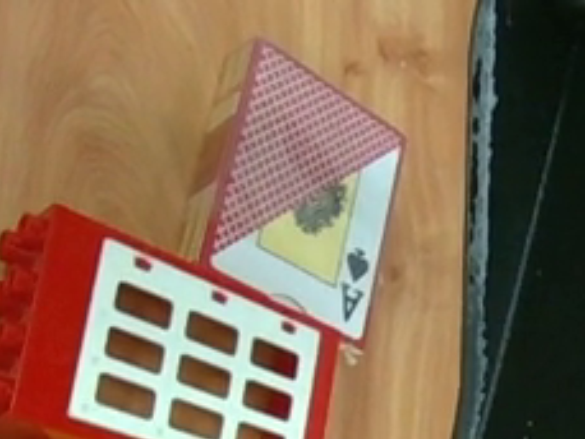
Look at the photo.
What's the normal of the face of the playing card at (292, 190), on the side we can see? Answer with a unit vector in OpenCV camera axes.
x=0.54, y=-0.30, z=-0.79
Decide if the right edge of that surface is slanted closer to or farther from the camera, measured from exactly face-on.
farther
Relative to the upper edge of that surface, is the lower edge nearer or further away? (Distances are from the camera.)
nearer
